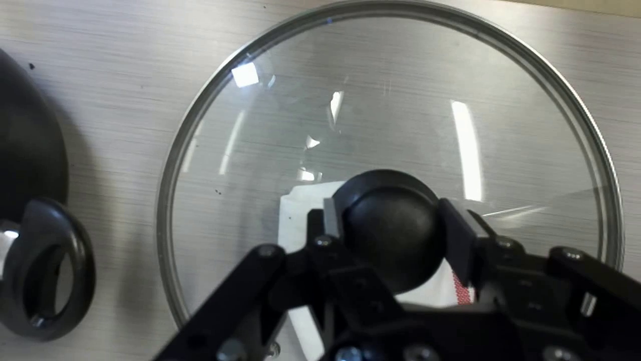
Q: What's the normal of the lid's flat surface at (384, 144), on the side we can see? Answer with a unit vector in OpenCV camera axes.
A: x=0.01, y=0.09, z=-1.00
